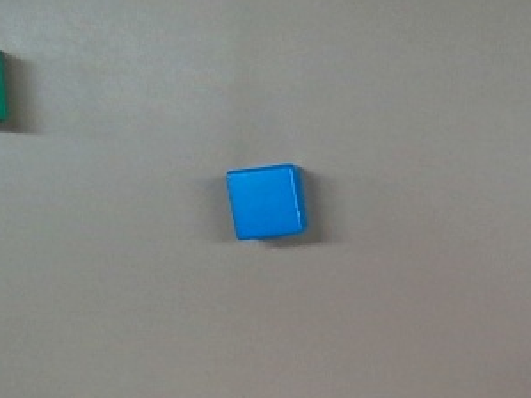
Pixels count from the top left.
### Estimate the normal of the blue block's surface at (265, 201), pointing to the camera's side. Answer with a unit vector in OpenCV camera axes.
[-0.20, 0.01, -0.98]

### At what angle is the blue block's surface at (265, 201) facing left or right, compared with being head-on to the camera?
12° left

